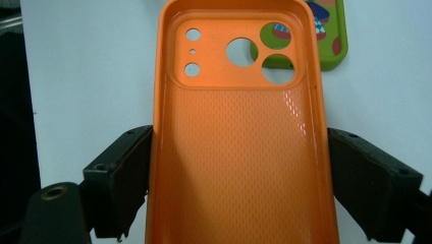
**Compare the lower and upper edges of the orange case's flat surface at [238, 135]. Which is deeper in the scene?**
upper

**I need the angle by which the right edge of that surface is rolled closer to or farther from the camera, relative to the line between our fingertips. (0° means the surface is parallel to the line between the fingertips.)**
closer by 1°

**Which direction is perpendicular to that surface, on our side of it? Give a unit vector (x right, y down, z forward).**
(0.00, -0.21, -0.98)

